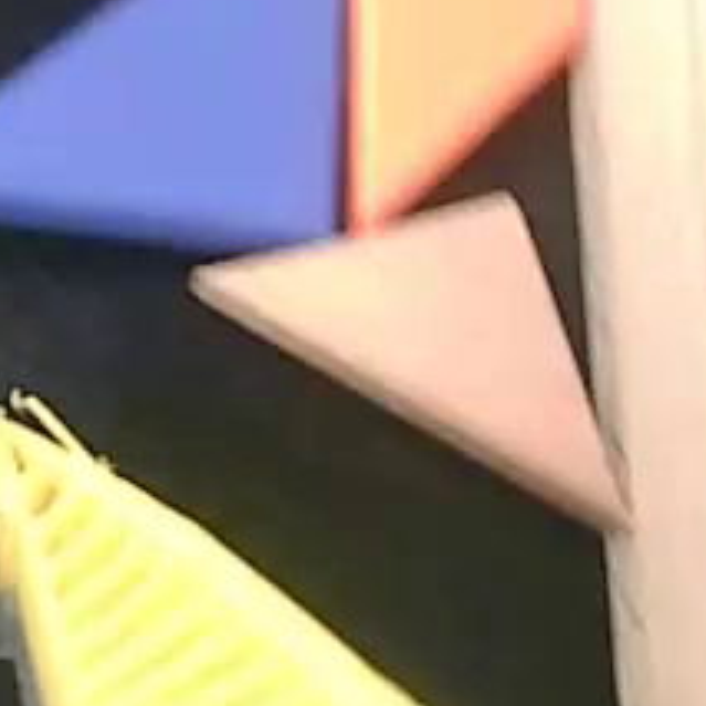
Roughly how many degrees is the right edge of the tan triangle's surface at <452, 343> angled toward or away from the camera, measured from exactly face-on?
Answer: away by 14 degrees
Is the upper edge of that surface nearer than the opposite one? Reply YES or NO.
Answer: NO
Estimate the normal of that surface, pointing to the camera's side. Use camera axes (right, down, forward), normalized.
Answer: (0.19, -0.18, -0.97)
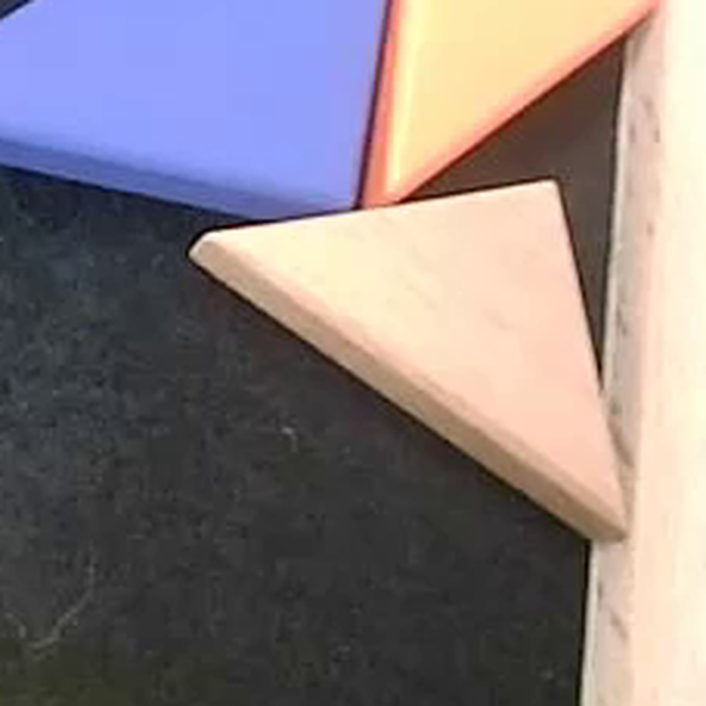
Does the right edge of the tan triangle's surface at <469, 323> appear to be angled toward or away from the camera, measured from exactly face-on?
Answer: away
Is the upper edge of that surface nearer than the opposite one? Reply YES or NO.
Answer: NO
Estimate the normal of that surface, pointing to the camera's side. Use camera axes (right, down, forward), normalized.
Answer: (0.31, -0.17, -0.93)
